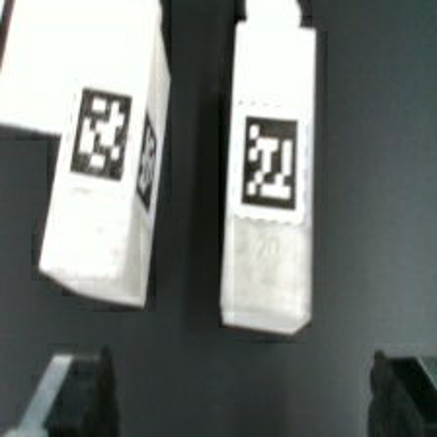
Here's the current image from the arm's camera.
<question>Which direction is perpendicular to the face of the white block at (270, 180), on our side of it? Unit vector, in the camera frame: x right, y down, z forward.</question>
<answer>[-0.05, -0.27, -0.96]</answer>
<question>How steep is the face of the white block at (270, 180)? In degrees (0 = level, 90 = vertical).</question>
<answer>2°</answer>
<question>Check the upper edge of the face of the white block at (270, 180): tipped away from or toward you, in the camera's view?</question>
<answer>away</answer>
